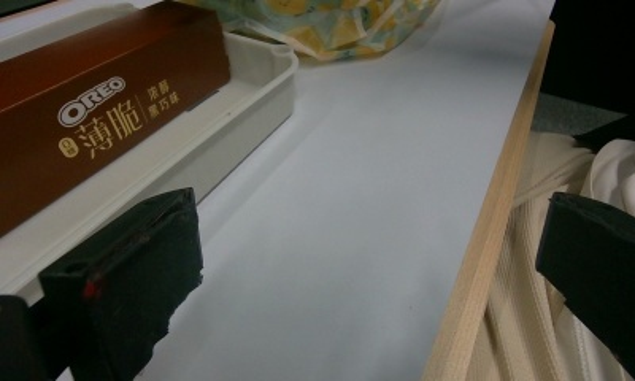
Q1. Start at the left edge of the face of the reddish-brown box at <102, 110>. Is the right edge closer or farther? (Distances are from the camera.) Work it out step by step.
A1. Normal (right, down, forward): (0.85, 0.37, -0.37)
Result: Farther.

